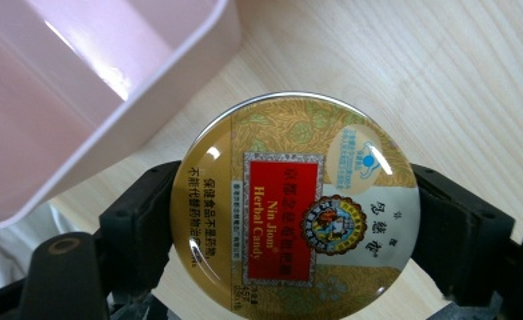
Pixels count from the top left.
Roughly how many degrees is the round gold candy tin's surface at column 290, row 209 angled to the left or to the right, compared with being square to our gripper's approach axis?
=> 2° left
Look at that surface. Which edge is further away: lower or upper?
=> lower
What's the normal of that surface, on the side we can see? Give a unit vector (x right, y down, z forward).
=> (-0.03, 0.20, -0.98)
